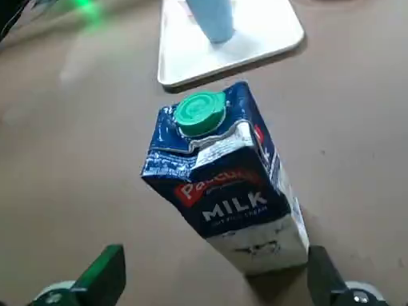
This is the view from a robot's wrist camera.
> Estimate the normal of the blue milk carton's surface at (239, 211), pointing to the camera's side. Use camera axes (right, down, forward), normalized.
x=0.07, y=0.76, z=-0.65
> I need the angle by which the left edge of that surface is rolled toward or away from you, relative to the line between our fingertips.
Toward me by 8°.
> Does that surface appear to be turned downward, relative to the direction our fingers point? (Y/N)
Y
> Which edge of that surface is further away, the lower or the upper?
The lower edge.
